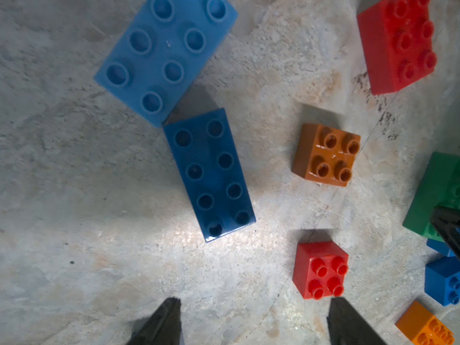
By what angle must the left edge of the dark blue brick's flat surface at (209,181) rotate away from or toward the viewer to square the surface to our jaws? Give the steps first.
Normal (right, down, forward): (0.18, 0.20, -0.96)
Line between the fingertips: (0.99, -0.01, -0.11)
Result: Turn it away from the viewer by 16 degrees.

